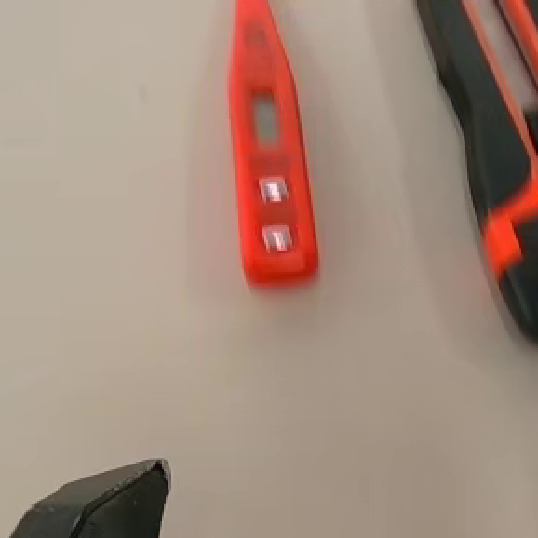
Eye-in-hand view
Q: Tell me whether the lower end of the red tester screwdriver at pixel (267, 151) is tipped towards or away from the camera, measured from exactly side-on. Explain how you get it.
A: Ends: lower (281, 284); upper (251, 0)
Axis, upper to lower (right, down, forward): x=0.07, y=0.83, z=-0.55
Result: towards
